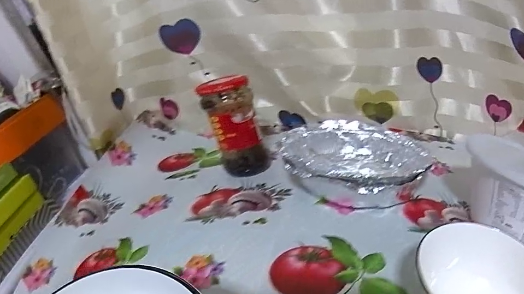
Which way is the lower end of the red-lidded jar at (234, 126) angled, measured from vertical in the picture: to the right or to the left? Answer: right
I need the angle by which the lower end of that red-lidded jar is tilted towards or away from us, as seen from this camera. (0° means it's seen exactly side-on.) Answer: away by 18°
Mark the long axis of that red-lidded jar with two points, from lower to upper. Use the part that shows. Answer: (250, 176) and (218, 78)
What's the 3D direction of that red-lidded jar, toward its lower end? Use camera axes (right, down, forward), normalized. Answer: (0.21, 0.91, 0.37)
